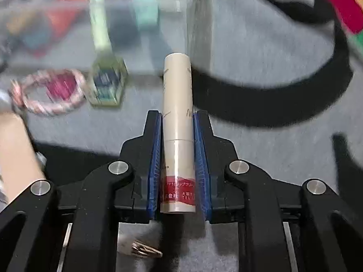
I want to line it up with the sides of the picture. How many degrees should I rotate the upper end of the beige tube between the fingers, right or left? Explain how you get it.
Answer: Ends: upper (177, 53); lower (179, 213)
Result: turn it right by 1°
